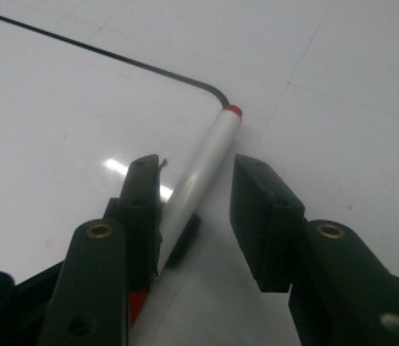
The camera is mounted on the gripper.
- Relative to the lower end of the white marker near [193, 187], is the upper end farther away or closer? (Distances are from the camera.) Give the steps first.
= Ends: upper [234, 105]; lower [151, 269]
Axis, lower to upper (right, down, forward): x=0.39, y=-0.78, z=0.49
Result: farther away
